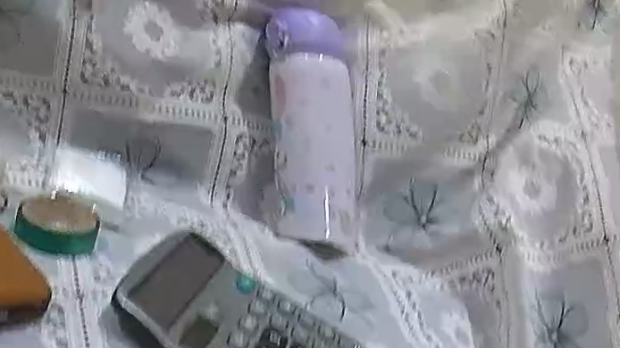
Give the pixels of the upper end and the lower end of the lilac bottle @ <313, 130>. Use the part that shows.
<302, 8> and <316, 255>
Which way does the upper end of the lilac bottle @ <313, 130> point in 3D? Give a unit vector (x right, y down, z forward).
x=0.02, y=-0.99, z=0.10
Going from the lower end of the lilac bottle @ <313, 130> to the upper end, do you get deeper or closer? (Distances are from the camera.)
deeper
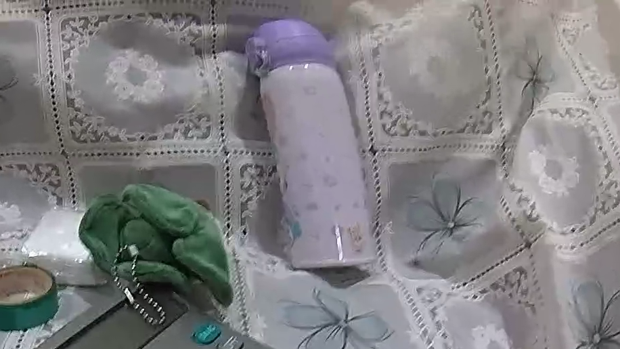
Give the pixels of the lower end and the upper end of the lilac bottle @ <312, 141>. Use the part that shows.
<334, 267> and <278, 20>
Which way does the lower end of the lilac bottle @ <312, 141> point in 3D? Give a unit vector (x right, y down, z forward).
x=0.15, y=0.98, z=-0.15
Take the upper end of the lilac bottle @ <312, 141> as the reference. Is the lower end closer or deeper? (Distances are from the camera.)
closer
